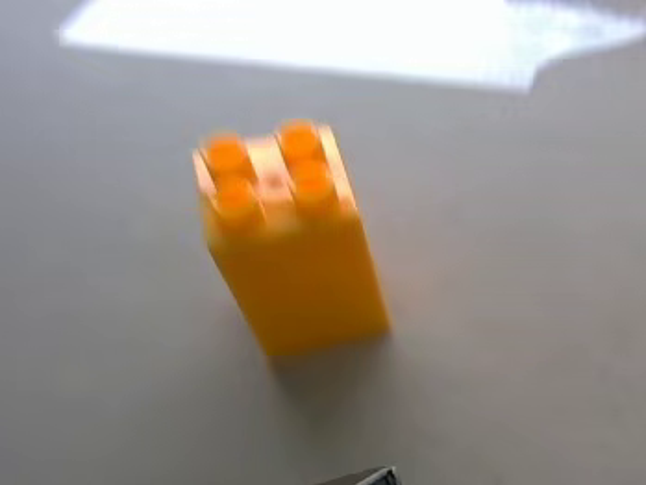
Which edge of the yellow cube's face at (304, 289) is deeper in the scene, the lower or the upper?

lower

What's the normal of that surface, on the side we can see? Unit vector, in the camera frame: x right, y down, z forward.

[0.03, 0.57, -0.82]

